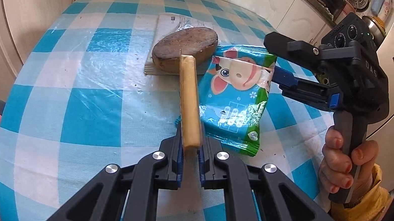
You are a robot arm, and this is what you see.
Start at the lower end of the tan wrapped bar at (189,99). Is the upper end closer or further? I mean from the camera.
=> further
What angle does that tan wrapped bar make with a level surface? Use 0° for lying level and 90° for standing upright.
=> 10°
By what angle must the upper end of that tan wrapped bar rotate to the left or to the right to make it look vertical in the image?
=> turn it right by 4°
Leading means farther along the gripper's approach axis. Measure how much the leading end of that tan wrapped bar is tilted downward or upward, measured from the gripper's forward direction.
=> up by 46°
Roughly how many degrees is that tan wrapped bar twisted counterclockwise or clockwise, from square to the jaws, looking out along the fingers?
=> CCW by 5°
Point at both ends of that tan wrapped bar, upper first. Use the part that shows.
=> (186,48) and (193,149)
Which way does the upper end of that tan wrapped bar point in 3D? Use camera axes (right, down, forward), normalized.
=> [-0.08, -0.94, 0.34]
